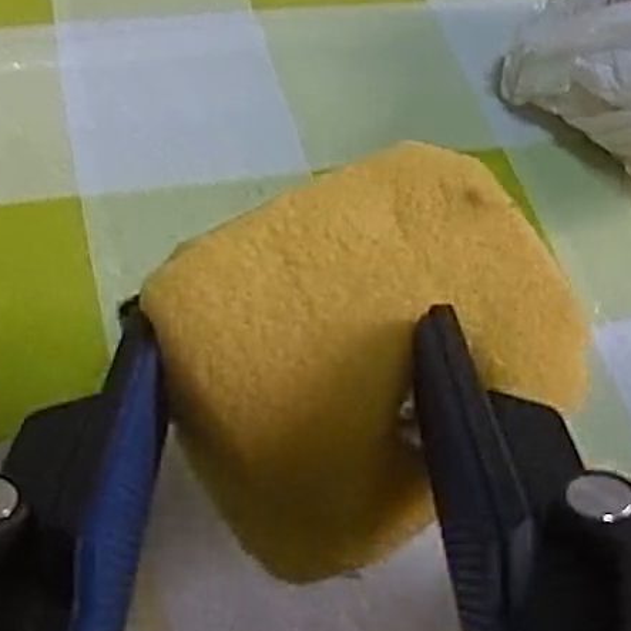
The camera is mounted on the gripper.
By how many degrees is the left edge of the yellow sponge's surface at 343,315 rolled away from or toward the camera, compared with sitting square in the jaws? 12° toward
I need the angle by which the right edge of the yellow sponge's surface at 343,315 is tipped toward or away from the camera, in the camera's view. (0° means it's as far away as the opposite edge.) 18° away
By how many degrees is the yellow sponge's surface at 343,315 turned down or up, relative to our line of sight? 27° up
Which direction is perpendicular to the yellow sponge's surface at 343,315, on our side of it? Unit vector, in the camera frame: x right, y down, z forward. [0.25, -0.44, -0.86]
